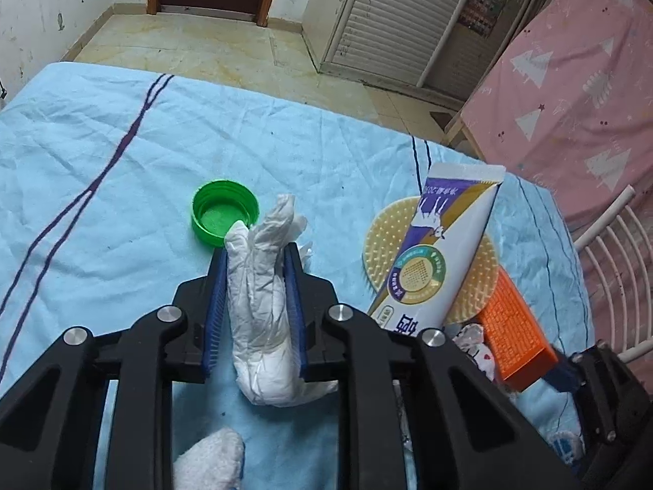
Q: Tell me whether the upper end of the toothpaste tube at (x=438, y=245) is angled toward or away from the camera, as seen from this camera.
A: Away from the camera.
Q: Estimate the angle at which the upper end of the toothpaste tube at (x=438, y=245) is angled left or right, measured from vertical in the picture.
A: Right by 23°.
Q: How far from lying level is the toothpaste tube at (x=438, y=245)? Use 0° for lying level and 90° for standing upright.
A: 28°.
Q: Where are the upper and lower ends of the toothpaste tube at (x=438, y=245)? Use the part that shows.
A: (x=470, y=152) and (x=393, y=334)
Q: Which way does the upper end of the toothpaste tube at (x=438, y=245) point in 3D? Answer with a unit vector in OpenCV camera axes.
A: (0.49, -0.86, 0.14)
